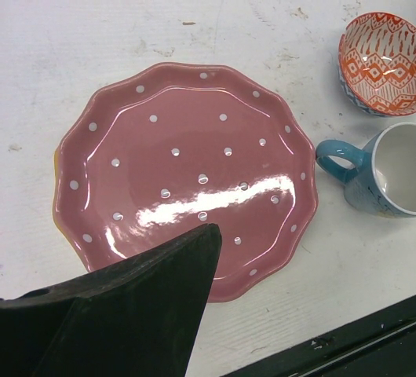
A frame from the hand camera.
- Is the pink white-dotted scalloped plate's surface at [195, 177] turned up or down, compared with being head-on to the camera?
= Up.
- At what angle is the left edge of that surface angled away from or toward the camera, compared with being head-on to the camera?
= 6° away from the camera.
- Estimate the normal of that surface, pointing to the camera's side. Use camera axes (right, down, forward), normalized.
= x=-0.08, y=-0.15, z=-0.99
